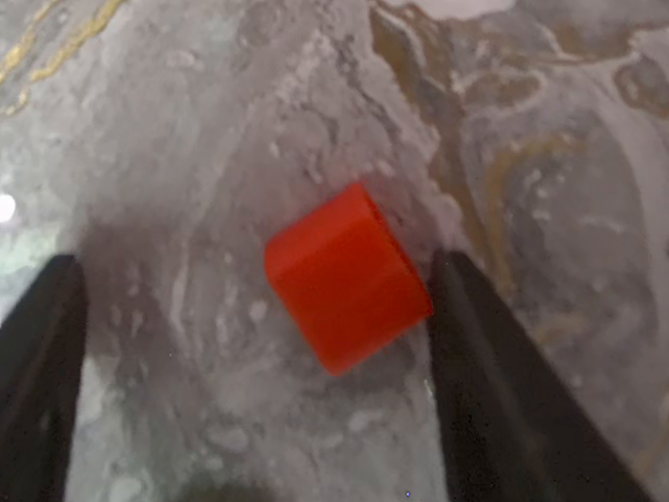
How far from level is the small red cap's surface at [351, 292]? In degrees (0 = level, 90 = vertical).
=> 3°.
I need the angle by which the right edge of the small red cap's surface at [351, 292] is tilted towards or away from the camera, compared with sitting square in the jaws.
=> Towards by 1°.
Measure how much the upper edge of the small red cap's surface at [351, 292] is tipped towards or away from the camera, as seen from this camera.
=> Towards by 34°.
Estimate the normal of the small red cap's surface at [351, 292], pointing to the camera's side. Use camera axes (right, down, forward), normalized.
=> [0.08, 0.53, -0.85]
